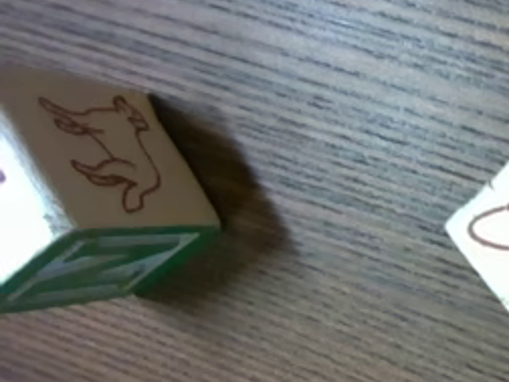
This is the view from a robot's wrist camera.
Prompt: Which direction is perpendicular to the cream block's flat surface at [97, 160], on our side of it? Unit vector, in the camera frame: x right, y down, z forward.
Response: (0.62, -0.52, -0.59)

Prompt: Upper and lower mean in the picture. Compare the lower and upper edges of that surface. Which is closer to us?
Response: lower

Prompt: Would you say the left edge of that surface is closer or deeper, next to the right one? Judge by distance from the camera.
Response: closer

